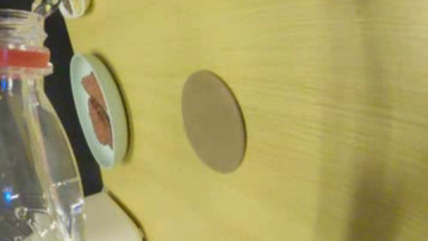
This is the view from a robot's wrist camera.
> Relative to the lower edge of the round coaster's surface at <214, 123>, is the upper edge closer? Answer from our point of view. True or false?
true
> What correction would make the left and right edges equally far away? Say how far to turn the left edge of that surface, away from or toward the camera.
turn it toward the camera by 60°
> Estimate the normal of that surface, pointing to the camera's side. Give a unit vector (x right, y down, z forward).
(-0.85, 0.15, -0.50)
